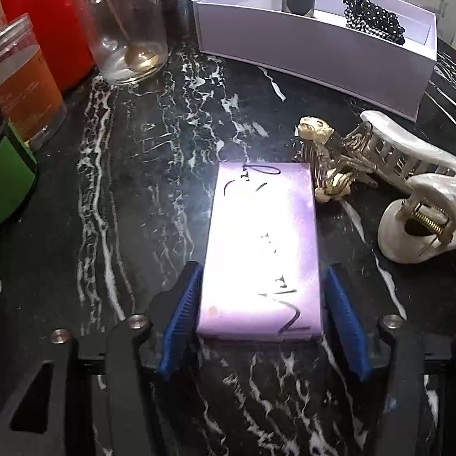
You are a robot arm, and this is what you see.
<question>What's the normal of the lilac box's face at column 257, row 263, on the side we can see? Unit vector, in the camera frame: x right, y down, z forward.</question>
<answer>(-0.07, -0.48, -0.88)</answer>
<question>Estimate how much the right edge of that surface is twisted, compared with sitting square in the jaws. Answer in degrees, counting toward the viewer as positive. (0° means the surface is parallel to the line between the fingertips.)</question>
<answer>-1</answer>
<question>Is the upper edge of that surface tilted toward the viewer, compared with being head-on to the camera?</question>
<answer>Nope</answer>
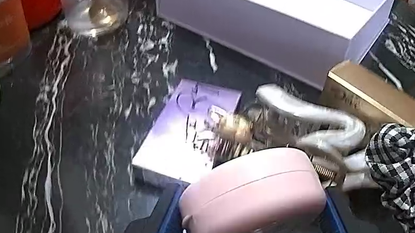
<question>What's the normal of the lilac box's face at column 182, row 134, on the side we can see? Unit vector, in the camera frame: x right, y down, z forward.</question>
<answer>(0.02, -0.71, -0.70)</answer>
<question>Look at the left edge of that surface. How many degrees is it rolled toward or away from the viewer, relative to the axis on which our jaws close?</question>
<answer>6° toward the viewer</answer>
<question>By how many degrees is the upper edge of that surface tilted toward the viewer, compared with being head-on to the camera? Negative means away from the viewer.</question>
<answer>-42</answer>
